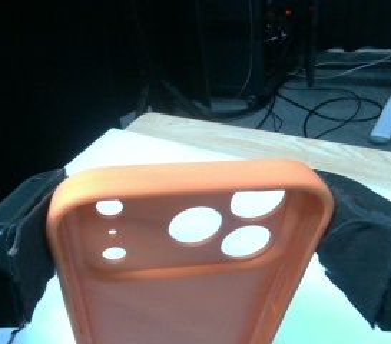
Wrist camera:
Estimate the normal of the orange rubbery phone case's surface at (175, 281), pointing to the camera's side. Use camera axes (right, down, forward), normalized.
x=0.19, y=0.47, z=-0.86
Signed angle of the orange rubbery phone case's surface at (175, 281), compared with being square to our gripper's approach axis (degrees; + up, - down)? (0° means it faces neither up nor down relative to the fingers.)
-10
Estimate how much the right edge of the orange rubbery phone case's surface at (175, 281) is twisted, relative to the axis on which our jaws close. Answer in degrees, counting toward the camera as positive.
-4
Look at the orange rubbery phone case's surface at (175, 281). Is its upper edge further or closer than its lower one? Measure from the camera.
Closer.
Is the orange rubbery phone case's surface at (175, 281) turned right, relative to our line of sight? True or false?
True.
